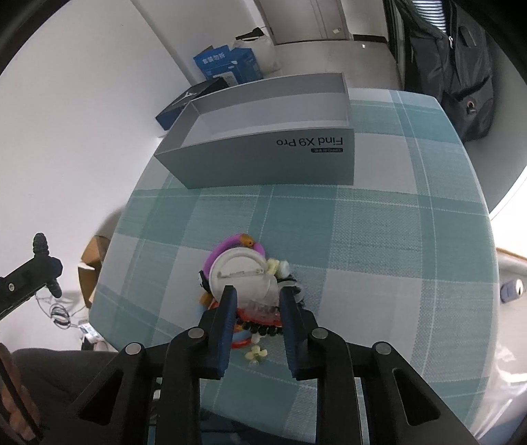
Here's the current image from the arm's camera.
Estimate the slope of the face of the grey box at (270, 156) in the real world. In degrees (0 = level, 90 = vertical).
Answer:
90°
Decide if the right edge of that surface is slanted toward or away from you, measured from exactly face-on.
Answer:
Toward me
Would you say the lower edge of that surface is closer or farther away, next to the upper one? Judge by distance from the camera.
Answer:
Farther away
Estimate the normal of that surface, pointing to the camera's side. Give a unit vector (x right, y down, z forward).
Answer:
[-0.20, 0.89, -0.41]
